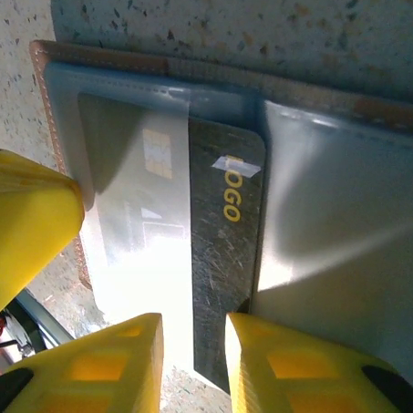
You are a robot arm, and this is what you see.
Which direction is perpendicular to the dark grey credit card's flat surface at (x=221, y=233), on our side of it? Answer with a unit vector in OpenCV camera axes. x=-0.56, y=0.45, z=-0.70
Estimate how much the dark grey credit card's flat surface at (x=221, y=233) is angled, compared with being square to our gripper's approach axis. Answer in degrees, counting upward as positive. -6
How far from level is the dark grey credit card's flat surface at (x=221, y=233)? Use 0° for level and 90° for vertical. 6 degrees
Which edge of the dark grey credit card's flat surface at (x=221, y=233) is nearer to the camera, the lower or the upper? Upper
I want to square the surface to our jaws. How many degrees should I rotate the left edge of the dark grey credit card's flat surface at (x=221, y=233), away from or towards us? Turn it 36 degrees towards us
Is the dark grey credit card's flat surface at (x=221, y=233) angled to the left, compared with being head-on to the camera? Yes
